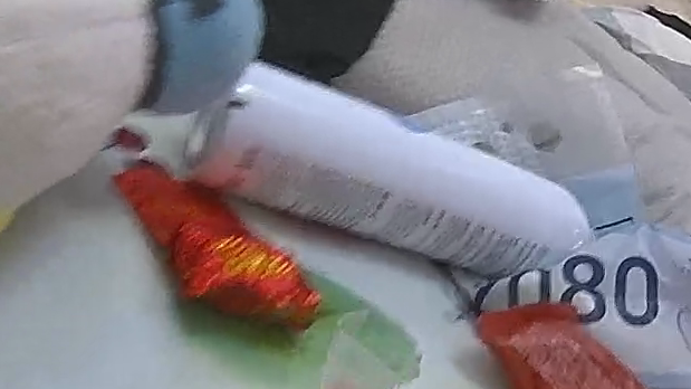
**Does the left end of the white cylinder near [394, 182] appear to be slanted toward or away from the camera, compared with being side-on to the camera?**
toward

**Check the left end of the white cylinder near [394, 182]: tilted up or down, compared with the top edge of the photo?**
up

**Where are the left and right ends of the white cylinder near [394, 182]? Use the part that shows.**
[203, 116] and [583, 256]

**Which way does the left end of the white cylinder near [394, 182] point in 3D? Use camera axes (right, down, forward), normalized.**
x=-0.87, y=-0.30, z=-0.38

